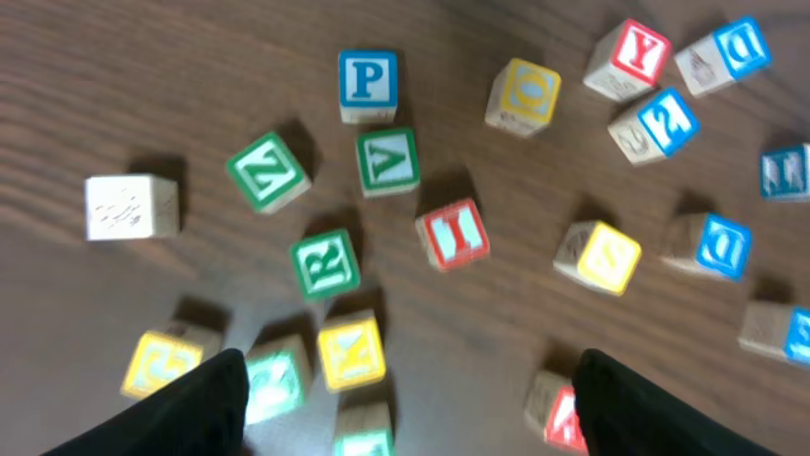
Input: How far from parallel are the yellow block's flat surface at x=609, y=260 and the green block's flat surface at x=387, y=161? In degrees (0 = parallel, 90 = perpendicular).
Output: 0 degrees
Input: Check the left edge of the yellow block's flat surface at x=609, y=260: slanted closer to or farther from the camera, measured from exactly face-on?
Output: closer to the camera
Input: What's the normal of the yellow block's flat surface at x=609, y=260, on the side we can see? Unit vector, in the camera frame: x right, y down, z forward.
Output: x=0.10, y=-0.01, z=-0.99
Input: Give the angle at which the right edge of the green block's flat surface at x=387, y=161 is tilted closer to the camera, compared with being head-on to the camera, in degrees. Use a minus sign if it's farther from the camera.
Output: -4
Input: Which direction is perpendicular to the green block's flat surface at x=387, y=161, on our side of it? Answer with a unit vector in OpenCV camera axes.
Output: x=0.10, y=-0.01, z=-0.99
